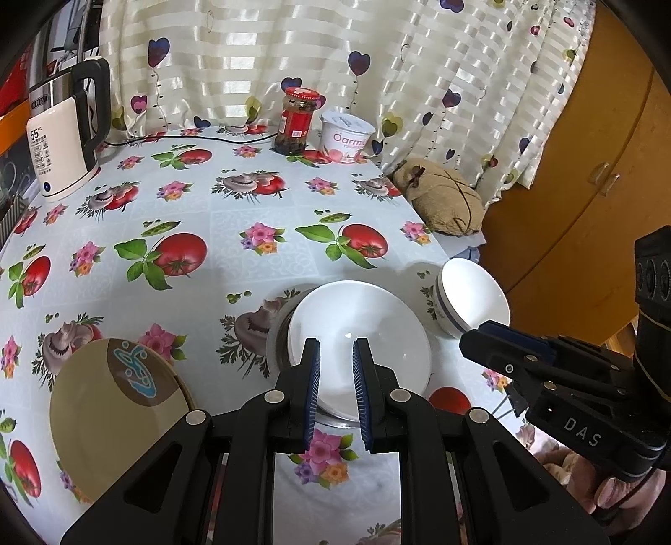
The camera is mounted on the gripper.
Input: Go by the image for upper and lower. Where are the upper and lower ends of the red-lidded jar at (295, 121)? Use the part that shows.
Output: (304, 87) and (288, 155)
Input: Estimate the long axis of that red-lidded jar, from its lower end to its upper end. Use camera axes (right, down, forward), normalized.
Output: (0.28, -0.61, -0.74)
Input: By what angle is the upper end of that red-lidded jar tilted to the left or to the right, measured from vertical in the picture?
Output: 14 degrees right
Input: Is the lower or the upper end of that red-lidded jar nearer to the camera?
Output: upper
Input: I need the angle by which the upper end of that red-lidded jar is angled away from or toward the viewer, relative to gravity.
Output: 1 degree toward
